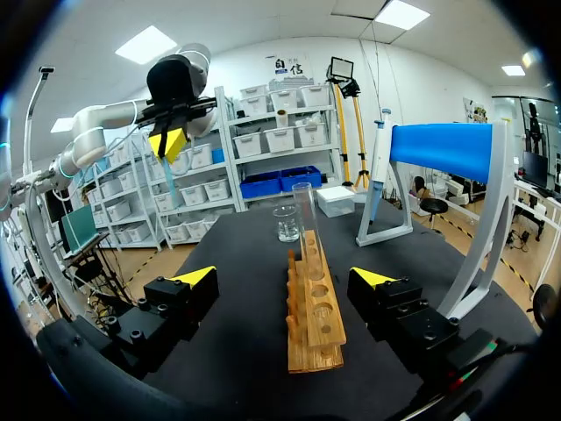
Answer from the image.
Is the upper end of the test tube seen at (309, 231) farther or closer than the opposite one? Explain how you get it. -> Ends: upper (300, 183); lower (318, 280)
Axis, lower to upper (right, down, forward): (-0.22, -0.92, -0.32)
Result: Closer.
